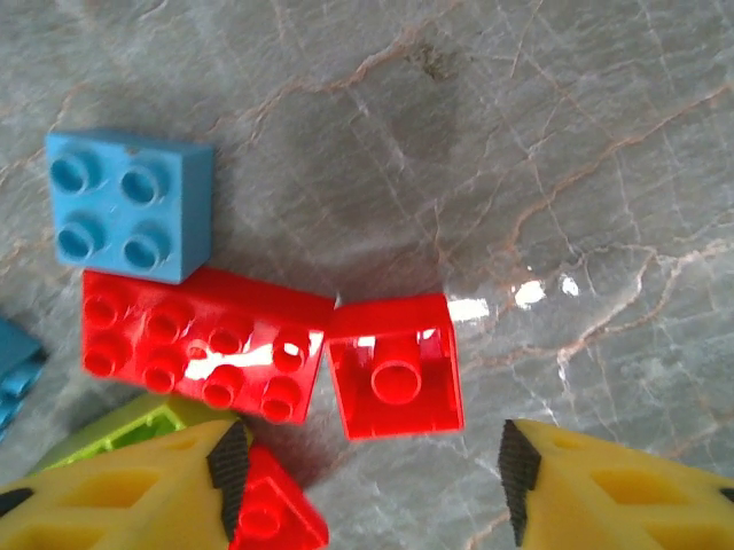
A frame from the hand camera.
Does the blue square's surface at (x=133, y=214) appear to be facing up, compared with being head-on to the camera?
no

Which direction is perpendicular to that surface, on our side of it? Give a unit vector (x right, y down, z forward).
(-0.07, 0.33, -0.94)

